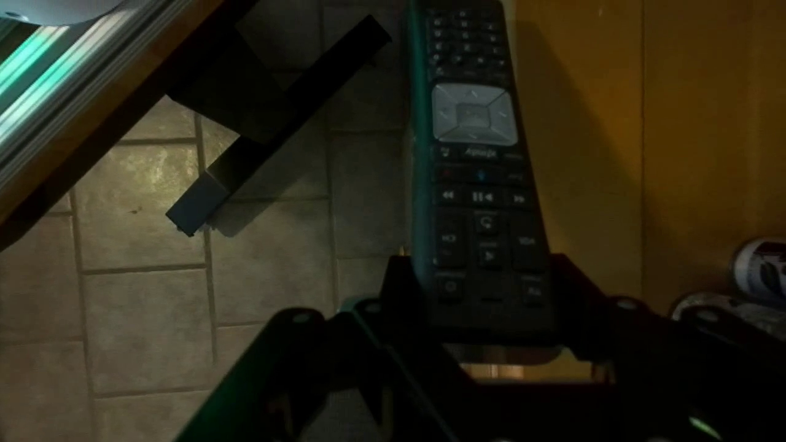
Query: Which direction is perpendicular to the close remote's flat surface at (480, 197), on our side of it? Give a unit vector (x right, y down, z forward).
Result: [0.07, -0.52, -0.85]
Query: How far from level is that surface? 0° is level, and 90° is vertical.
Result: 34 degrees
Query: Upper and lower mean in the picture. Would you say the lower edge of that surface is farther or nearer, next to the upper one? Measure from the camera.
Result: Nearer
